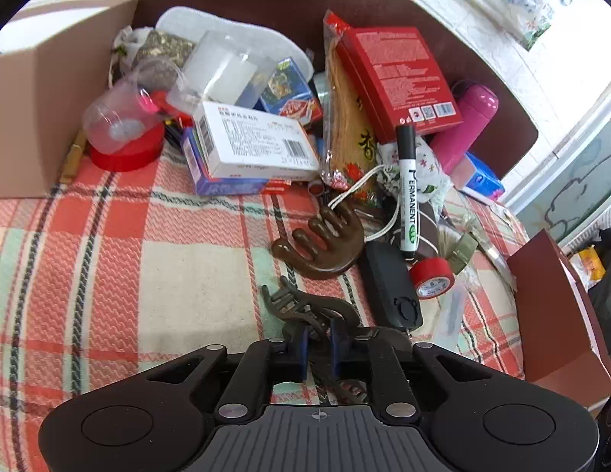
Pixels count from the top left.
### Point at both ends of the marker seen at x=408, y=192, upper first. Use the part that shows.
x=405, y=125 and x=407, y=259

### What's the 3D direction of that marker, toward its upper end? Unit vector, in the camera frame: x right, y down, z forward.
x=-0.05, y=-0.99, z=-0.16

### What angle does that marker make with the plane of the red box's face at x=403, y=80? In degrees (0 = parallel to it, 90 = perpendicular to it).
7°.

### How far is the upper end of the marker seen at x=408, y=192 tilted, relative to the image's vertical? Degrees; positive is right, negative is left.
-1

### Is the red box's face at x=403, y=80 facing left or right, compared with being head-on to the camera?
Right.

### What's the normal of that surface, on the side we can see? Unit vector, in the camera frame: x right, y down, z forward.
x=0.18, y=0.03, z=-0.98

